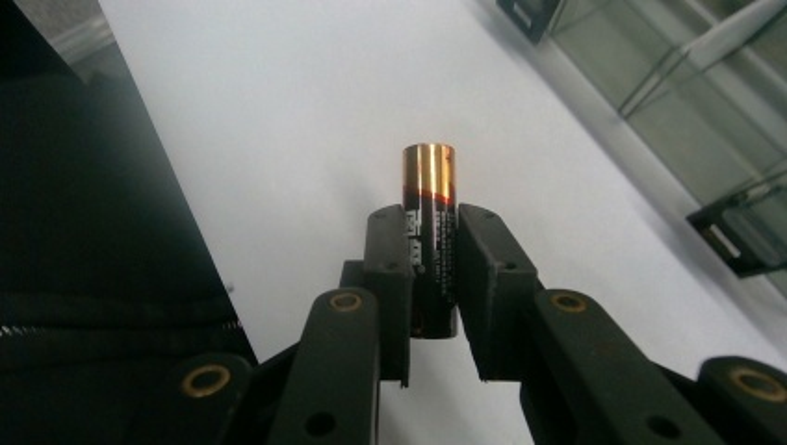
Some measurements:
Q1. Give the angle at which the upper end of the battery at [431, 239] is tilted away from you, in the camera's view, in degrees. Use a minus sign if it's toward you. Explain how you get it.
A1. Ends: upper [427, 143]; lower [435, 338]
Axis, lower to upper (right, down, forward): x=-0.03, y=-1.00, z=0.05
Result: 0

